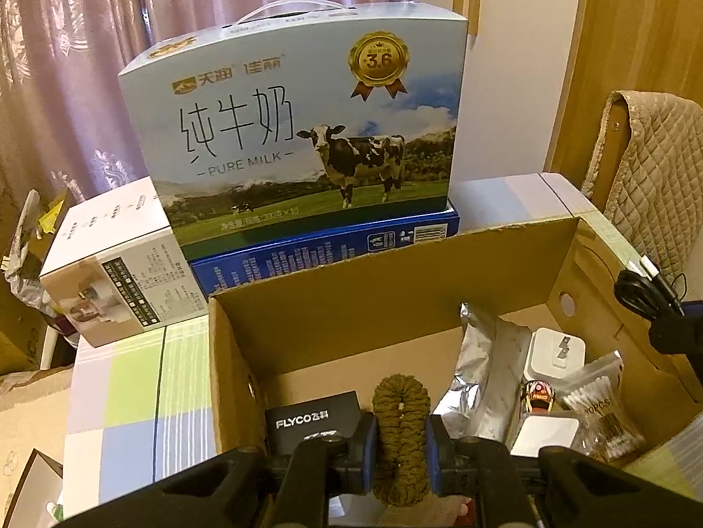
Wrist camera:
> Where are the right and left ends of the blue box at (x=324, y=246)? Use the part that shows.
(x=460, y=222) and (x=192, y=279)
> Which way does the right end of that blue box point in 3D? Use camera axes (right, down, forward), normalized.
[0.98, -0.20, 0.06]
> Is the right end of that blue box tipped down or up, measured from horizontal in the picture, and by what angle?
12 degrees up
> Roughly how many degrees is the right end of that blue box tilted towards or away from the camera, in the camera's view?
0 degrees
